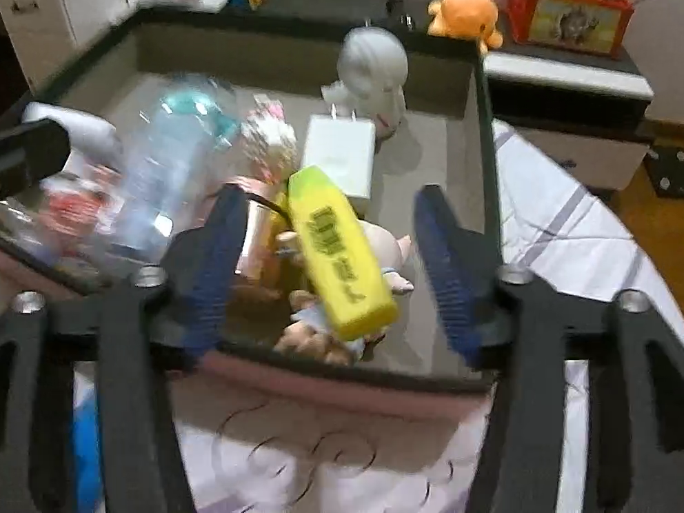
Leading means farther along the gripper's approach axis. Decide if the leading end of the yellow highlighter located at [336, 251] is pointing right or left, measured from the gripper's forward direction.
left
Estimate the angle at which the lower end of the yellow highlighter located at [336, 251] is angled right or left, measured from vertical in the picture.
right by 21 deg
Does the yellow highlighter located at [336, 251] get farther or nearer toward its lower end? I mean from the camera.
nearer
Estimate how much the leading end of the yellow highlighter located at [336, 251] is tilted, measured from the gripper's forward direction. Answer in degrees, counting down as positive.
-9
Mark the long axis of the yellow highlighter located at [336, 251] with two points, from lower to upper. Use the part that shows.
[369, 334] and [305, 168]
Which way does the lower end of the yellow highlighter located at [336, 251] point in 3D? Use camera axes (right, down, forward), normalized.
x=0.27, y=0.70, z=-0.66
